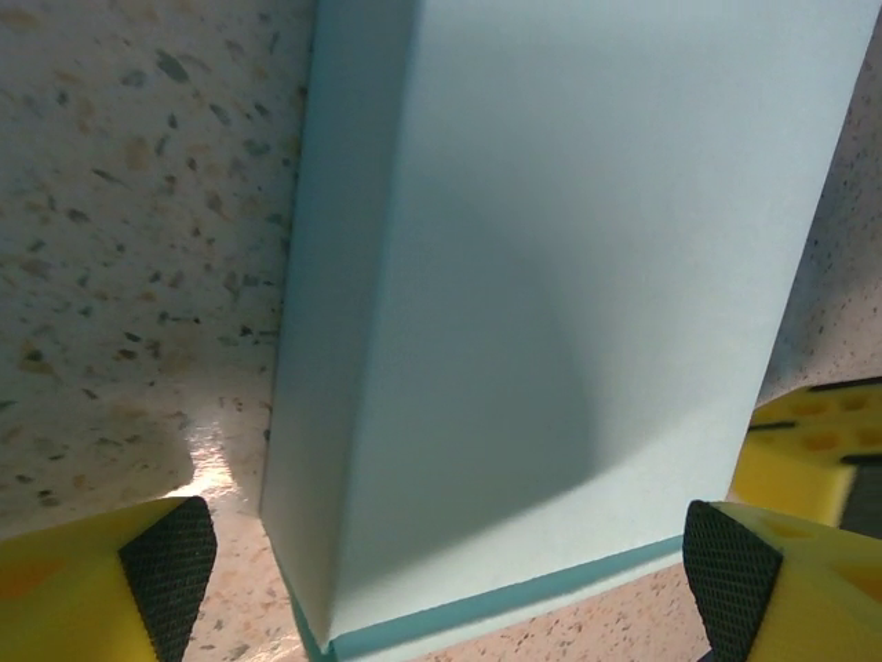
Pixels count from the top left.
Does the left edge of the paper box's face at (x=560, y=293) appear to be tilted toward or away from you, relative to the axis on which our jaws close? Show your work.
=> Normal (right, down, forward): (0.47, 0.27, -0.84)
Line between the fingertips: (1.00, 0.00, -0.02)
Result: toward
